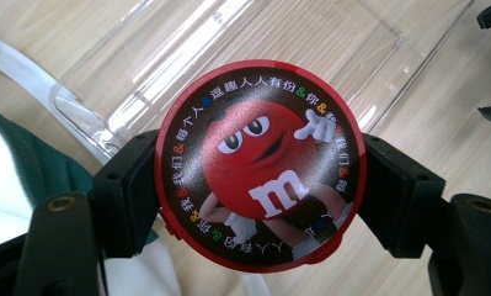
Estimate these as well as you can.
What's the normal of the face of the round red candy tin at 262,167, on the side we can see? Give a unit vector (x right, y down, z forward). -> [0.03, 0.00, -1.00]
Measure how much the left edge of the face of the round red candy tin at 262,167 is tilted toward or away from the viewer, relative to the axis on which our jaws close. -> 0 deg.
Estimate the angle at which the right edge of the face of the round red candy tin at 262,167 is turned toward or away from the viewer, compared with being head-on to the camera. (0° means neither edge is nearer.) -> 5 deg away from the viewer.
